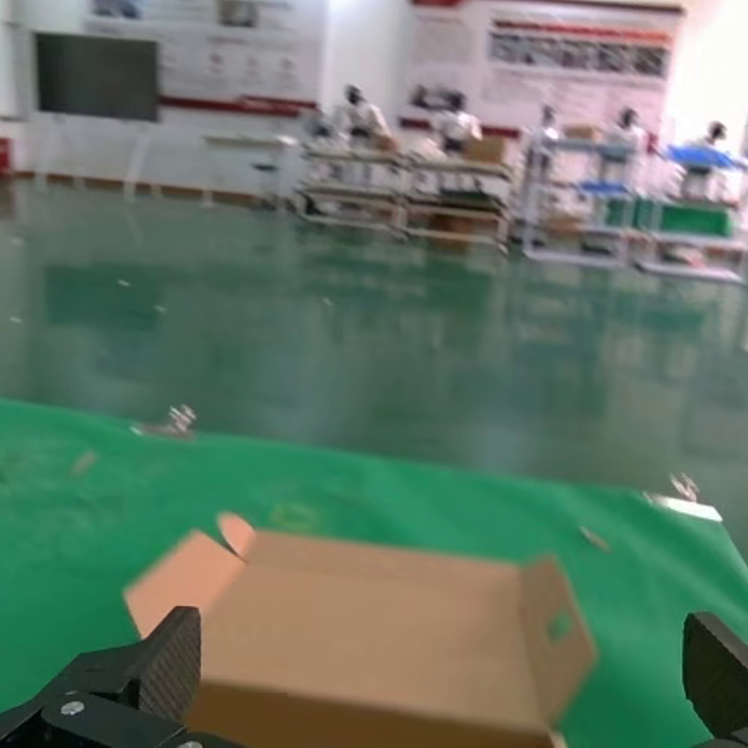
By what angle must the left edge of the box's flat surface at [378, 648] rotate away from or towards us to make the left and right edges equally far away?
Turn it 6° away from us
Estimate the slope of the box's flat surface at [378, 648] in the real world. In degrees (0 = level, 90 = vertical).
8°
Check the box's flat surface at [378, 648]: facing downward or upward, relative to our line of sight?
Upward
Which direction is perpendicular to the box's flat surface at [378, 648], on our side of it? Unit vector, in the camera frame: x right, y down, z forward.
(0.07, -0.98, -0.19)
